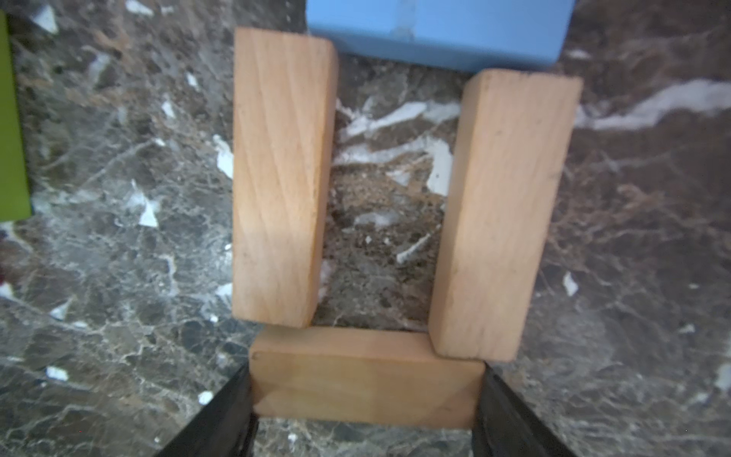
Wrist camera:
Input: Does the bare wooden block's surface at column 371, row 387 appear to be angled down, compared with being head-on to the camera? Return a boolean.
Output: True
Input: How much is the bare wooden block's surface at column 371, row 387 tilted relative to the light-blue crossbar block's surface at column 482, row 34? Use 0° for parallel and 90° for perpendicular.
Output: 4°
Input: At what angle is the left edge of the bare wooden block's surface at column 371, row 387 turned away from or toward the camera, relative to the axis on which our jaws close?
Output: Away by 1°
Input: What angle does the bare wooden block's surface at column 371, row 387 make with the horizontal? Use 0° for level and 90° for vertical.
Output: 2°
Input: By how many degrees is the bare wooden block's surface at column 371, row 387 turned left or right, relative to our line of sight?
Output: Right by 1°
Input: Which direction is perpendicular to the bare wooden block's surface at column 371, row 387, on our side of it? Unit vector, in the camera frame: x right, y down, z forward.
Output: x=-0.01, y=0.22, z=-0.98
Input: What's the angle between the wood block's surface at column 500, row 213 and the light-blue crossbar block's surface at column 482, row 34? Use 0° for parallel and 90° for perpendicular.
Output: 2°
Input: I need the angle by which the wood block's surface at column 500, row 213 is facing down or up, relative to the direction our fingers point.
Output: Up by 13°
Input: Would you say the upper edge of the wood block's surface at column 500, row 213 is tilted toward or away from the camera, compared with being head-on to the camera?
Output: Toward
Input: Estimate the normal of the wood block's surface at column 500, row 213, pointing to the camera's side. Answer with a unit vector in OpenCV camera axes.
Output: x=-0.05, y=0.23, z=-0.97
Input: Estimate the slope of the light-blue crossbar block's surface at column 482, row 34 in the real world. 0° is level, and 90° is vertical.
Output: 2°
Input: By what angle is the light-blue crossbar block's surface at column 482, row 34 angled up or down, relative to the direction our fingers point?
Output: Up by 12°
